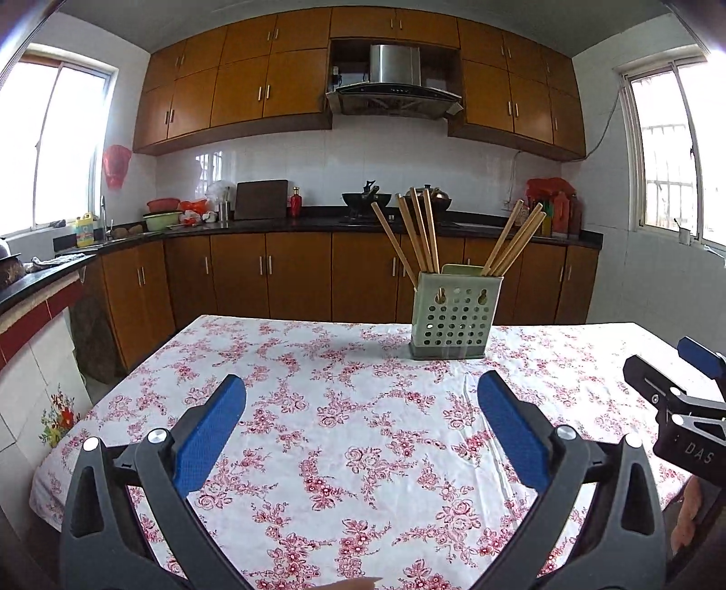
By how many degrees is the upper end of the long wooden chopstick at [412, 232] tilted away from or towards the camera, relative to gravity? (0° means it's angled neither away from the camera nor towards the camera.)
towards by 24°
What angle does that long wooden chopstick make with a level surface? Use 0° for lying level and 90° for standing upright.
59°
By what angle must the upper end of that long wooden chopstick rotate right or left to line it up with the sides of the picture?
turn it right by 19°
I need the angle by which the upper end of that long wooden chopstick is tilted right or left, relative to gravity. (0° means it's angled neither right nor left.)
left by 22°
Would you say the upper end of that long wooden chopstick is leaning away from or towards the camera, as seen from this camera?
towards
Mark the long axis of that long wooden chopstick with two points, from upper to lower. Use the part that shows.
[398, 193] and [424, 271]
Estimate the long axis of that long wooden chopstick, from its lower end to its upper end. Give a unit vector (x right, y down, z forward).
x=-0.37, y=-0.73, z=-0.57
